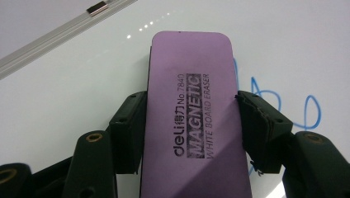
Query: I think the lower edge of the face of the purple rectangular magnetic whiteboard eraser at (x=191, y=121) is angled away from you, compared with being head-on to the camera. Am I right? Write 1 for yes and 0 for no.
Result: 0
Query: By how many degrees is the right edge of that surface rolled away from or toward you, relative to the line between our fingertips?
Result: away from me by 2 deg
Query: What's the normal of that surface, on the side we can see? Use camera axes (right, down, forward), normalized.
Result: x=0.03, y=-0.38, z=-0.93
